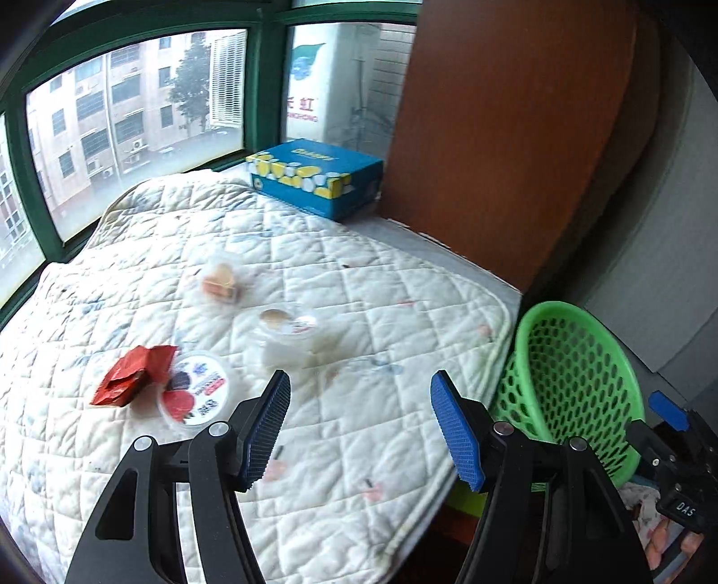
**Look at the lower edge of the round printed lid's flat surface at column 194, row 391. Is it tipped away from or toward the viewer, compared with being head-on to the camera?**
toward

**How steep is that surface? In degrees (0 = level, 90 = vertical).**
2°

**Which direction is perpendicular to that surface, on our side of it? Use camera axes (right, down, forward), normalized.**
[0.14, -0.70, -0.70]

